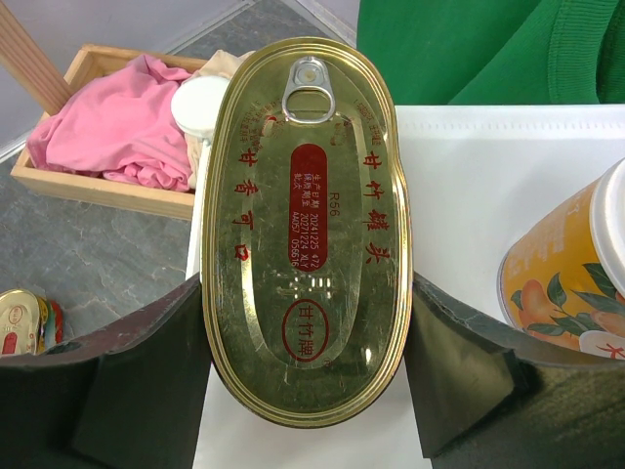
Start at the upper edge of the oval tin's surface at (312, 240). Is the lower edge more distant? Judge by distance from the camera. nope
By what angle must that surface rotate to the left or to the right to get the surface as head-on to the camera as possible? turn it 2° left
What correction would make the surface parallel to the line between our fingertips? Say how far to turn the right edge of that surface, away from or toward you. turn it 1° toward me
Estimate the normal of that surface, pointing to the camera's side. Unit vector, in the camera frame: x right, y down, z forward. [0.03, -0.35, -0.94]
